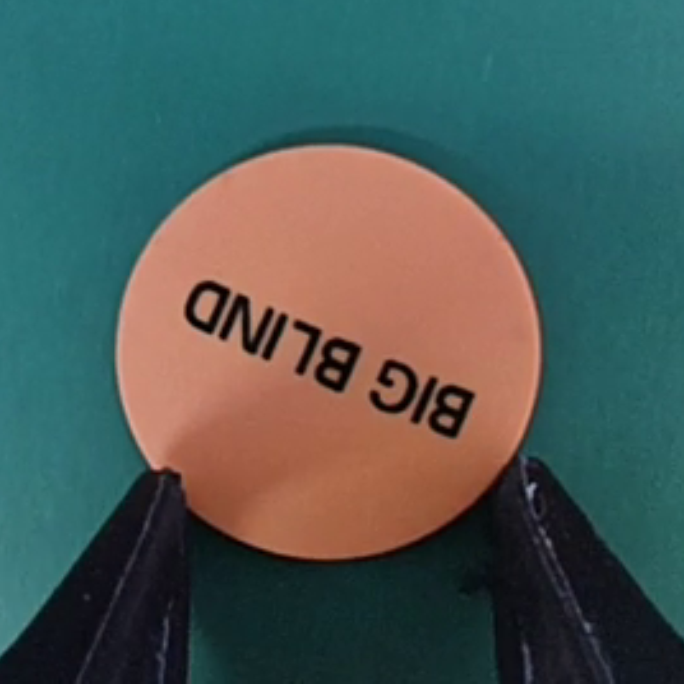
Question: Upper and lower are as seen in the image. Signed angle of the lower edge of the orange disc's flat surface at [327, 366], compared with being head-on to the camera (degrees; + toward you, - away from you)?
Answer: -6

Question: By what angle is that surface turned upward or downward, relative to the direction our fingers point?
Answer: Up by 40 degrees

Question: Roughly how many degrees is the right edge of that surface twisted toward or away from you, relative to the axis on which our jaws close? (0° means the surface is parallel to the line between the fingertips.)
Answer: Toward by 4 degrees

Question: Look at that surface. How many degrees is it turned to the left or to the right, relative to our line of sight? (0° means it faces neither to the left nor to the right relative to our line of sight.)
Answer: Left by 4 degrees

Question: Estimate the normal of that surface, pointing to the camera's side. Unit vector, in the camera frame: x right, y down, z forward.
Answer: x=-0.06, y=0.07, z=-1.00

